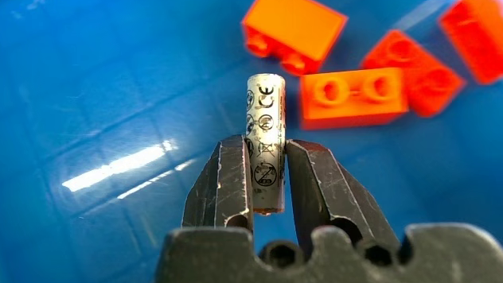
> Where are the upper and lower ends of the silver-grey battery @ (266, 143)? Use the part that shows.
(265, 73) and (268, 214)
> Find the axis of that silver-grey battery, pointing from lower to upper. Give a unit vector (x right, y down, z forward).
x=-0.01, y=-0.97, z=0.23
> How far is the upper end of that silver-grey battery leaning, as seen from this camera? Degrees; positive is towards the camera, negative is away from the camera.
-13
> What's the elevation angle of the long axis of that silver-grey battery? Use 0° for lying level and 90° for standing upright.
2°
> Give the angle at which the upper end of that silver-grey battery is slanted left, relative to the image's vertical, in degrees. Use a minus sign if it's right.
1
